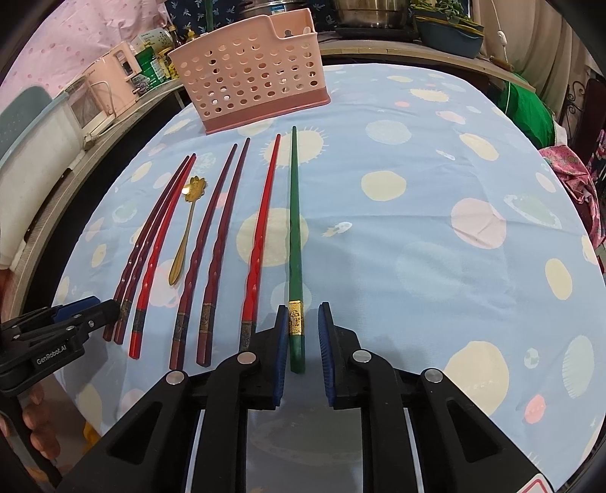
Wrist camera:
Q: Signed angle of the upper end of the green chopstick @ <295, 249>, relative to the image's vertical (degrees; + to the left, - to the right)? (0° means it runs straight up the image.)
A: 1
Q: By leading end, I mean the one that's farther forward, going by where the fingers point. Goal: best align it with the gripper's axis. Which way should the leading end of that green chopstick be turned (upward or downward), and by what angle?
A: turn it down by 43 degrees
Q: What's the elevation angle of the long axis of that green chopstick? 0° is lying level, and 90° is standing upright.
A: 0 degrees
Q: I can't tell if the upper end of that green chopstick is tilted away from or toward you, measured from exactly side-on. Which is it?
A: away
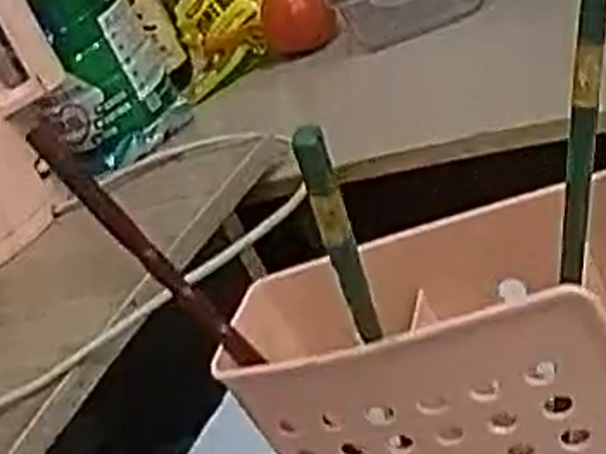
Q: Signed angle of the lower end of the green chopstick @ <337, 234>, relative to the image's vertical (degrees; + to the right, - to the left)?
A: 18
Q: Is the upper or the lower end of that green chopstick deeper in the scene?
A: lower
